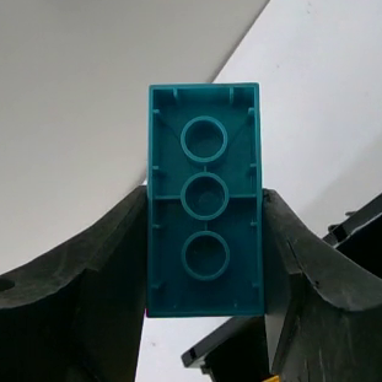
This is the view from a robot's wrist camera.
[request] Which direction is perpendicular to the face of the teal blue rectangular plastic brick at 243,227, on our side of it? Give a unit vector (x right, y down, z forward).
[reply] (-0.04, -0.16, -0.99)
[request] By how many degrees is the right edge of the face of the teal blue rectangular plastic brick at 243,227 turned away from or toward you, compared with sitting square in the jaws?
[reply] 2° away
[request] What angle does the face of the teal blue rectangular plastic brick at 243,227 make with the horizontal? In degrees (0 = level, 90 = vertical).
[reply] 52°
